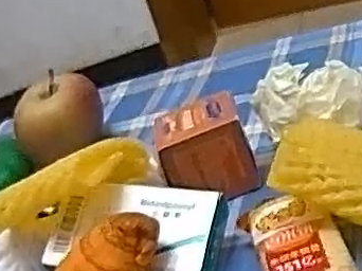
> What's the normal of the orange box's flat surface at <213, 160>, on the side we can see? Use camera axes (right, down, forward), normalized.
[0.08, 0.37, -0.92]
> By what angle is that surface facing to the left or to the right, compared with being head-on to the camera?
8 degrees to the right
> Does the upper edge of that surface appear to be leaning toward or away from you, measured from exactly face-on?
toward me
